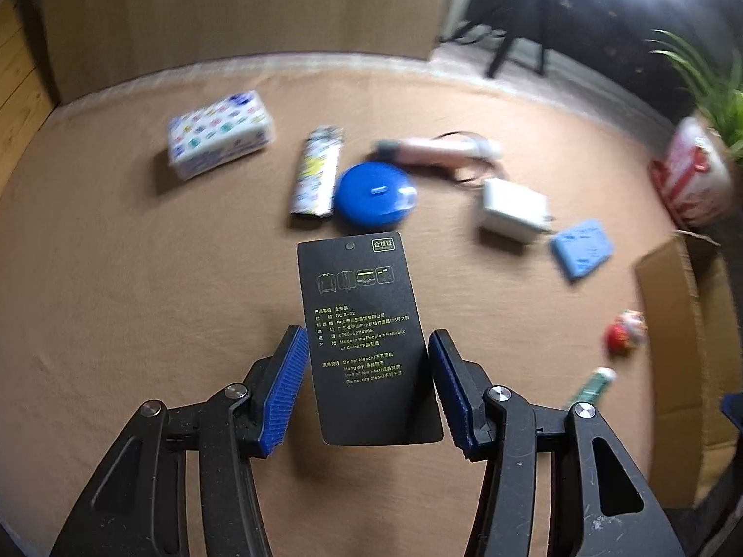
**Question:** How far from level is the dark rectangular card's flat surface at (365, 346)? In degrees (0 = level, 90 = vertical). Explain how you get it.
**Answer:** Normal (right, down, forward): (0.01, -0.31, -0.95)
Up: (0.13, -0.36, -0.92)
Result: 8°

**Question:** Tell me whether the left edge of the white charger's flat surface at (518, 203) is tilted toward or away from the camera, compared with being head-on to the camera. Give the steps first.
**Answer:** Normal (right, down, forward): (0.10, -0.34, -0.94)
Result: toward the camera

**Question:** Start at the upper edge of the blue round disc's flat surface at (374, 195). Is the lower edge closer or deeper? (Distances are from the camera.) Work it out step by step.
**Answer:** Normal (right, down, forward): (0.13, -0.34, -0.93)
Result: closer

